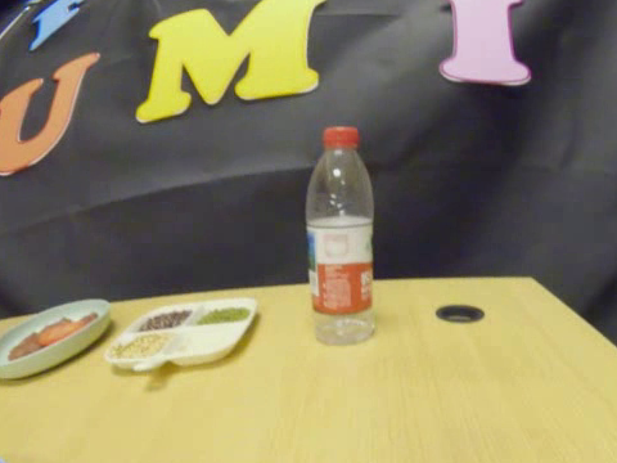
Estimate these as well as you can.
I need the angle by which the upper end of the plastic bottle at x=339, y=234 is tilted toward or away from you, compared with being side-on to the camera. 3° toward me
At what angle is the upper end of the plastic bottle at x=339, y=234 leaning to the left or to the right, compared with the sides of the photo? 2° to the left
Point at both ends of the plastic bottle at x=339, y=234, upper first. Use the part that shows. x=339, y=126 and x=347, y=343
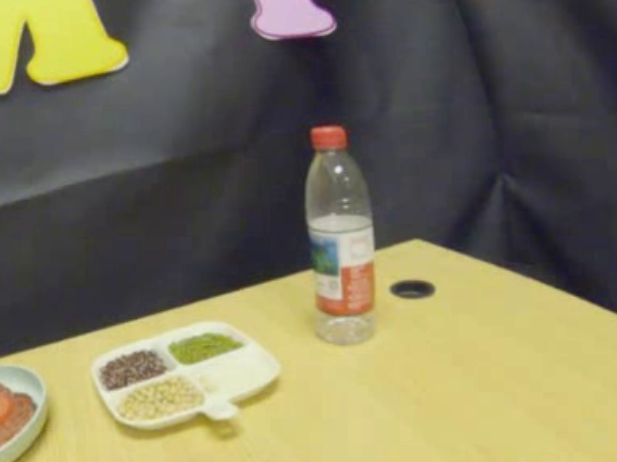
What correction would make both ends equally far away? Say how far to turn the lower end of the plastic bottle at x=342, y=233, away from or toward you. Turn it 9° toward me
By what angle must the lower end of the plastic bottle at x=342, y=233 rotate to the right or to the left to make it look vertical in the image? Turn it 5° to the left
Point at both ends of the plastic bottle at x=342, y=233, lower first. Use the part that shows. x=345, y=343 and x=328, y=125
